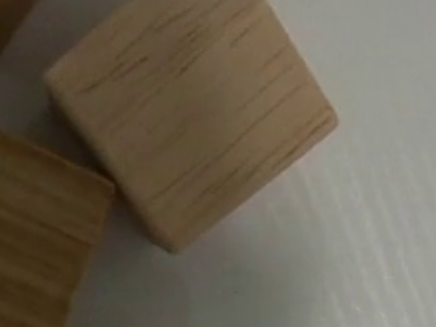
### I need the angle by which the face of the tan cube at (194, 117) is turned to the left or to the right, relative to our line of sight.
6° right

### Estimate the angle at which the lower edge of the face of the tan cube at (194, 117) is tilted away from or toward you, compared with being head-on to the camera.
5° toward

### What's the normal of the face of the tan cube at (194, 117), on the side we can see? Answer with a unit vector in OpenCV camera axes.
(0.12, -0.03, -0.99)

